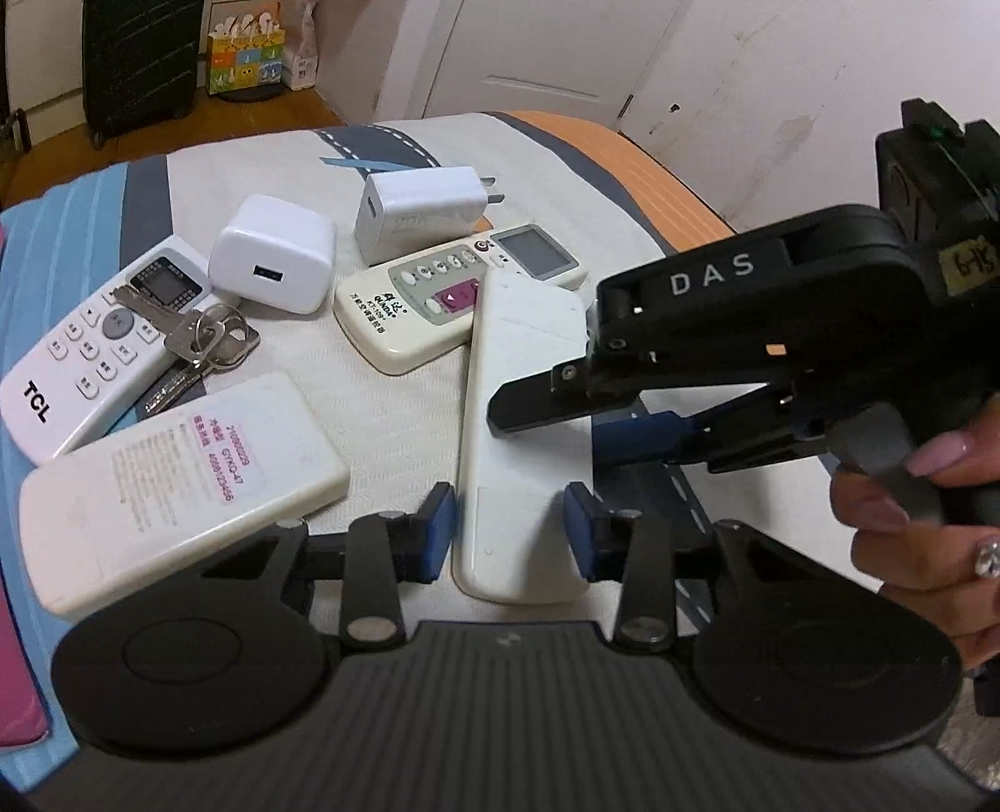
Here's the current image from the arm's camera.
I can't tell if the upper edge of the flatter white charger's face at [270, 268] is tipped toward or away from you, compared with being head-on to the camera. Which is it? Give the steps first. Normal (right, down, forward): x=0.28, y=0.61, z=-0.74
Result: toward
